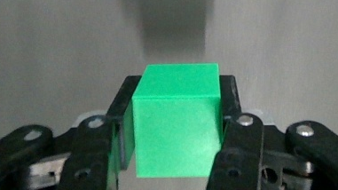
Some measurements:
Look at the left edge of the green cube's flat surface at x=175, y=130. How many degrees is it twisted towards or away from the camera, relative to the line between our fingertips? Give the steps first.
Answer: Normal (right, down, forward): x=-0.06, y=0.39, z=-0.92
Line between the fingertips: x=0.99, y=0.00, z=-0.10
Result: towards the camera by 2°
